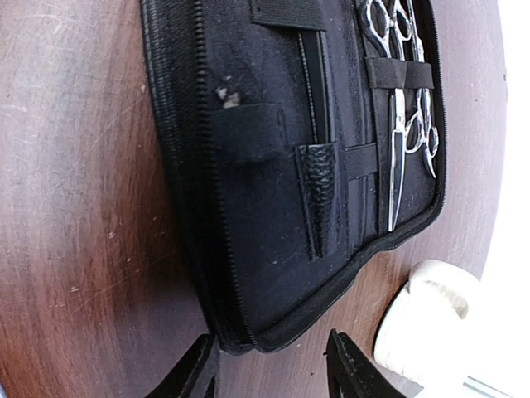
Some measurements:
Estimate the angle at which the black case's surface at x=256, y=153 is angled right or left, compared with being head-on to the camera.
Right by 38 deg

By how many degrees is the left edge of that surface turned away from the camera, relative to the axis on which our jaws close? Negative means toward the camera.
-40

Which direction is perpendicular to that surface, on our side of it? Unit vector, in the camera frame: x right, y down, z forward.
x=0.63, y=0.19, z=-0.75

